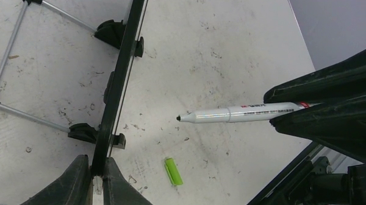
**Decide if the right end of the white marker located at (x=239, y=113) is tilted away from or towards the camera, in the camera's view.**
Away from the camera

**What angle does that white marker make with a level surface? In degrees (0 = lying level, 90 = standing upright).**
29°

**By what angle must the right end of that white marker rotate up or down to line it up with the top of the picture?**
Turn it down by 5°

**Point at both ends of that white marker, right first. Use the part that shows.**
(x=315, y=106) and (x=176, y=119)

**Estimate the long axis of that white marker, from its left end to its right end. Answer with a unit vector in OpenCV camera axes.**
[0.95, -0.08, 0.29]

